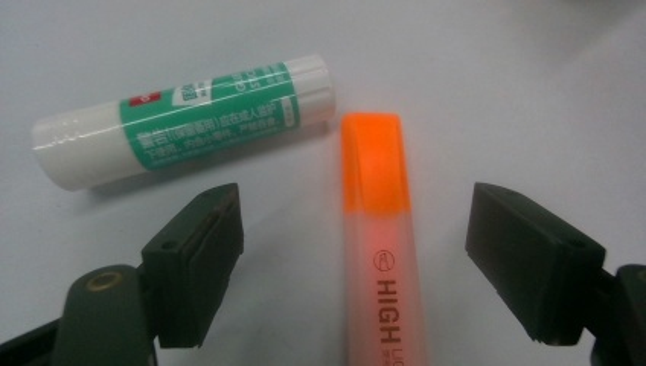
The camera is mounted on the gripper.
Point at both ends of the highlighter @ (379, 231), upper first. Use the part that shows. (371, 111) and (387, 365)
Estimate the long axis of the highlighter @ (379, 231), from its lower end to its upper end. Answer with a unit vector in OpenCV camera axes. x=-0.02, y=-0.96, z=0.27
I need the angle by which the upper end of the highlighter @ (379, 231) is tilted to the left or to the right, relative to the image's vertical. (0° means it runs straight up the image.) To the left by 4°
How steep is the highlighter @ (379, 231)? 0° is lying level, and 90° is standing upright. 2°
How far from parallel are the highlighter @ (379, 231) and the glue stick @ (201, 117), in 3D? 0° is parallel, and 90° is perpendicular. 70°
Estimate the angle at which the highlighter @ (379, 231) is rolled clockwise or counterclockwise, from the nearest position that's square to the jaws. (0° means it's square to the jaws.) Counterclockwise by 1°
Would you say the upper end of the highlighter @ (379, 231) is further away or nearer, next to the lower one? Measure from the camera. Further away
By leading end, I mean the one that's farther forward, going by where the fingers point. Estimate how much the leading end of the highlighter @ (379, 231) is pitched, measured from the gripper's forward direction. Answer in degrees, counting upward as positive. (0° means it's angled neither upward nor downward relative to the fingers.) 57
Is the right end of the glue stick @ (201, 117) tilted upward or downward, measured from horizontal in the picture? Upward
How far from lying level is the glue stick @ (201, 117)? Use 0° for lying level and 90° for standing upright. 3°
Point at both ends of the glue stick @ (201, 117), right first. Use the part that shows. (331, 79) and (40, 166)
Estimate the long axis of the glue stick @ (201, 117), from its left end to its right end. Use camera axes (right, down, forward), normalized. x=0.93, y=-0.32, z=0.16
